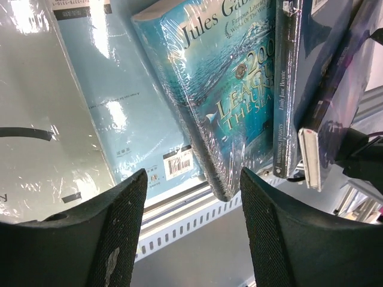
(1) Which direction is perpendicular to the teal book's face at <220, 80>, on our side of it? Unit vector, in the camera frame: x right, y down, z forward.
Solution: x=0.65, y=0.41, z=-0.64
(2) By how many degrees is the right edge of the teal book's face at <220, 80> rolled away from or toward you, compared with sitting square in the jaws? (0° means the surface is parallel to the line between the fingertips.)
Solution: 41 deg away from me
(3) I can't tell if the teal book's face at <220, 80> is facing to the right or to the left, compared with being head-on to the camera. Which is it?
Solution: to the right
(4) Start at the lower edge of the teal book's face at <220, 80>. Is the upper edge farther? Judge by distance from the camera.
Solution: nope
